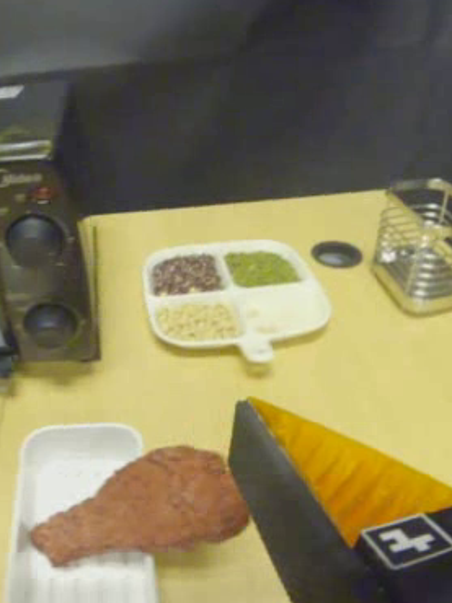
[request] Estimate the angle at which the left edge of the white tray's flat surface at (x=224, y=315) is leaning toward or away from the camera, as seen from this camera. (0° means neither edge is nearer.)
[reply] 4 degrees toward
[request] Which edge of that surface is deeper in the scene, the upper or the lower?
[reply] Upper
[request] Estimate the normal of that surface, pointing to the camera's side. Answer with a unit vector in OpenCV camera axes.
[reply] (0.05, -0.78, -0.63)
